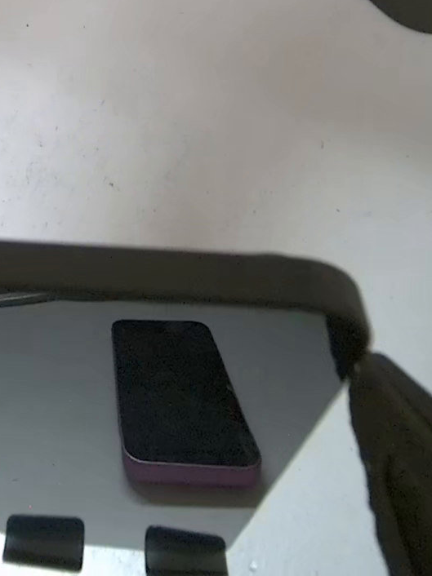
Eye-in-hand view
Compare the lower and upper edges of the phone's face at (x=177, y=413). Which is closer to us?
Upper
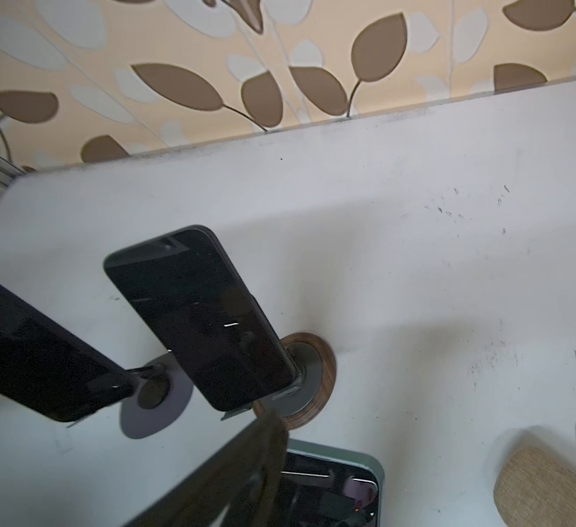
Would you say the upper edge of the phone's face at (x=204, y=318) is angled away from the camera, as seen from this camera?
No
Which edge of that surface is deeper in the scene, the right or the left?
Left
